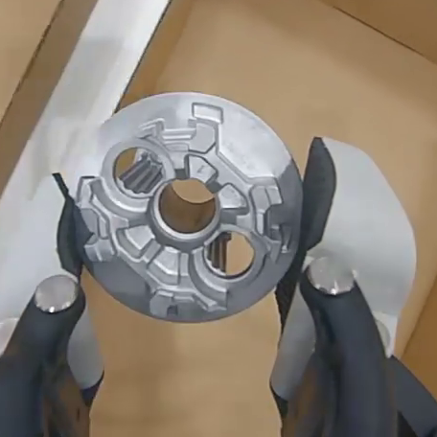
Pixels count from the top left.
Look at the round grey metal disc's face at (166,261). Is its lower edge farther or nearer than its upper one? farther
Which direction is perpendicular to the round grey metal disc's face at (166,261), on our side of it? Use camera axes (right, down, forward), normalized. x=-0.01, y=0.22, z=-0.97
